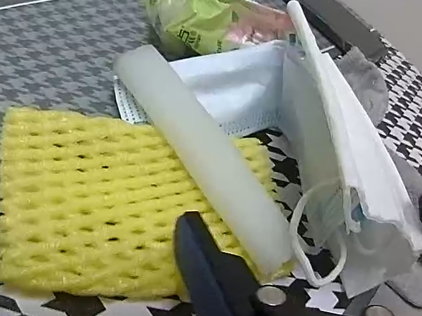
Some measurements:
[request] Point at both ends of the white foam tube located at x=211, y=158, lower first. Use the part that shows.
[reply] x=288, y=272 and x=128, y=48
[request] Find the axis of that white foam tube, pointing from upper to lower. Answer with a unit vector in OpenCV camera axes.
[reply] [0.57, 0.78, -0.25]
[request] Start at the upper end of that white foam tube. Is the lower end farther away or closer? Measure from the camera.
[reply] Closer
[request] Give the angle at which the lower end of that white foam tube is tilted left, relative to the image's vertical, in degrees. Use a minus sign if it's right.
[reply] -35
